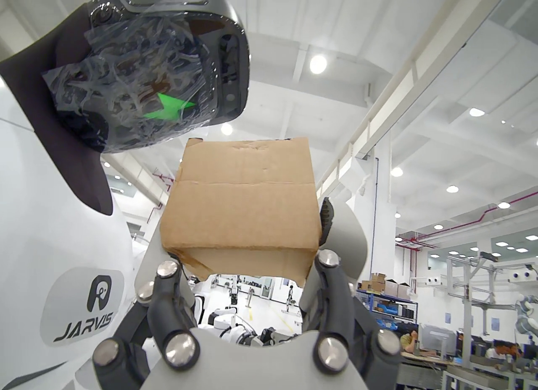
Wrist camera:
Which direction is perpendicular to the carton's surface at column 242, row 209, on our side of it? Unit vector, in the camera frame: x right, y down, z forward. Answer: x=0.01, y=-0.54, z=-0.84
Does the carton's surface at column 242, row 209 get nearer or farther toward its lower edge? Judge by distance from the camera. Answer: nearer
